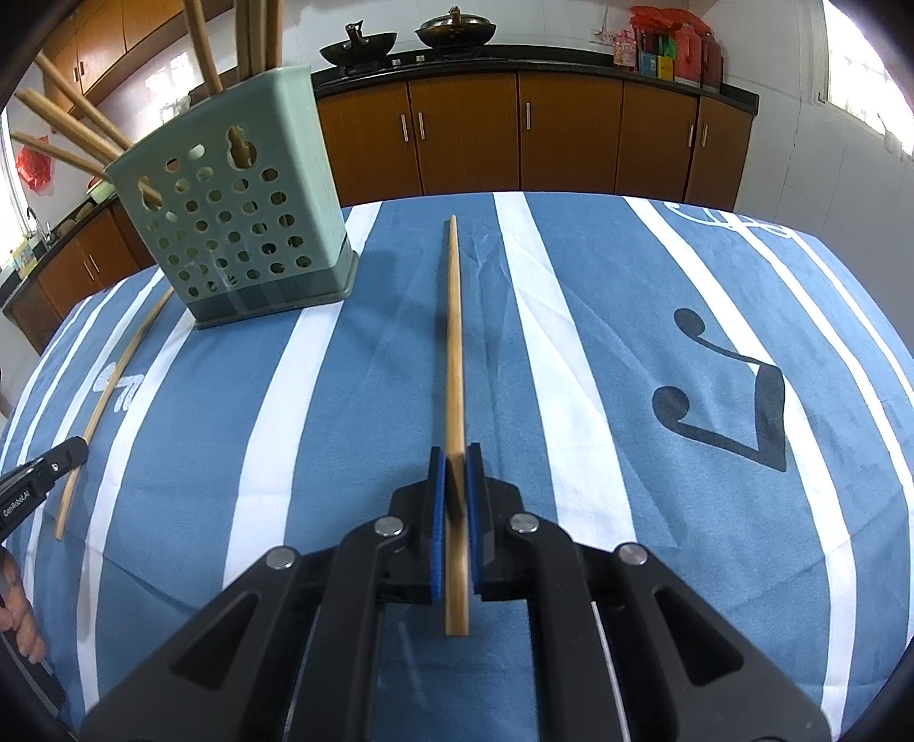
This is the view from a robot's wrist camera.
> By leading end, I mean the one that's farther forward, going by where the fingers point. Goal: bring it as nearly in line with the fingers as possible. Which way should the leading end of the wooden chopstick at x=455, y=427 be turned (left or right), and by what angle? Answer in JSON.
{"turn": "right", "degrees": 1}
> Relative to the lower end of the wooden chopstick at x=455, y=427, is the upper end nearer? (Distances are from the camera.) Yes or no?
no
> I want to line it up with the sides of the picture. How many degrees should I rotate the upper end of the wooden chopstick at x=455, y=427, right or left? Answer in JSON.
{"turn": "none", "degrees": 0}
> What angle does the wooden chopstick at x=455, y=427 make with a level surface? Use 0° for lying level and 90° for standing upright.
1 degree
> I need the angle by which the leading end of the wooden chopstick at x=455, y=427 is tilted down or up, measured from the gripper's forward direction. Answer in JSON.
{"direction": "up", "degrees": 35}
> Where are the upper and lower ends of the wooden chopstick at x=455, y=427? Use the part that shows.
x=453, y=216 and x=457, y=636
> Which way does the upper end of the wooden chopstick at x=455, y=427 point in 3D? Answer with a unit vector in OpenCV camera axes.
(-0.01, -0.76, 0.65)
